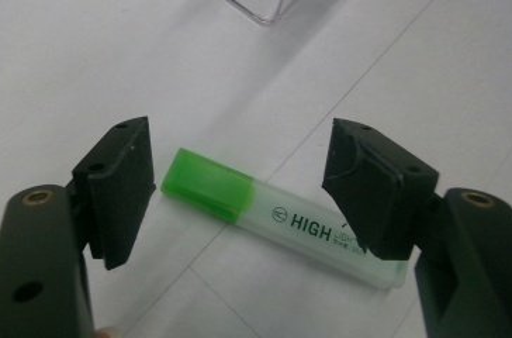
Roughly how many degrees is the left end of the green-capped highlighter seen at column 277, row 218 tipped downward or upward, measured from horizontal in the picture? 25° up
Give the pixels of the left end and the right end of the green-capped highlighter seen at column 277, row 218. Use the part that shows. column 170, row 167 and column 405, row 278
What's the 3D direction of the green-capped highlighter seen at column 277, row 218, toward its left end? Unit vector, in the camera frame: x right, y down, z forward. x=-0.90, y=-0.42, z=-0.04
